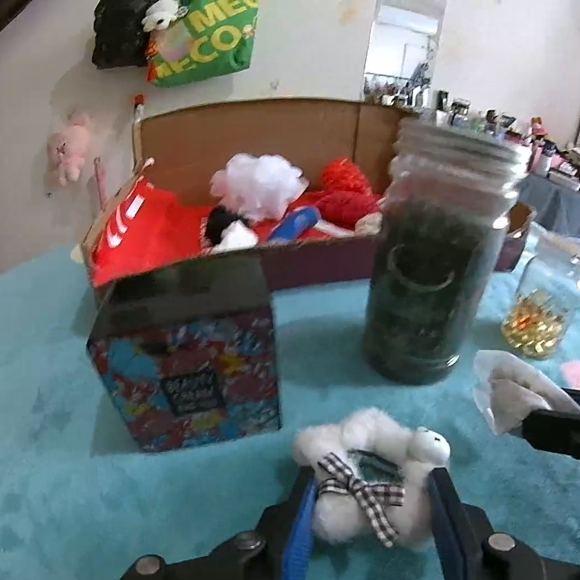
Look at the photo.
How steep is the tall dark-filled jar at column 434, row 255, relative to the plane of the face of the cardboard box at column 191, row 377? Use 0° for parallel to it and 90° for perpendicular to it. 3 degrees
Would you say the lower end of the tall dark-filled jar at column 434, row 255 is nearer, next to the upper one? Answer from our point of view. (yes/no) no
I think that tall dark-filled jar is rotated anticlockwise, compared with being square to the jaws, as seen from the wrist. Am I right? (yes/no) no
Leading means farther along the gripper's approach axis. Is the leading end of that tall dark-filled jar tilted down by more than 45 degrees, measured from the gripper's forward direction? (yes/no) yes
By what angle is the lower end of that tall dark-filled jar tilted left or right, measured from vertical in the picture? left by 14 degrees
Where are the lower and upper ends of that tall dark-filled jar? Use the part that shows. column 401, row 381 and column 464, row 129
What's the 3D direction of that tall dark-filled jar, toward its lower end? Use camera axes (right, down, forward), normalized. [0.00, 0.88, 0.47]
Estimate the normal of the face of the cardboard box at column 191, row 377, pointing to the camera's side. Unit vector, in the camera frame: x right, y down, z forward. [0.17, 0.50, -0.85]
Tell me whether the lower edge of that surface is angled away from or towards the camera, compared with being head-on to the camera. away
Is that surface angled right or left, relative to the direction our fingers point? right
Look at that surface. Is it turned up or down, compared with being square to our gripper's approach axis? down
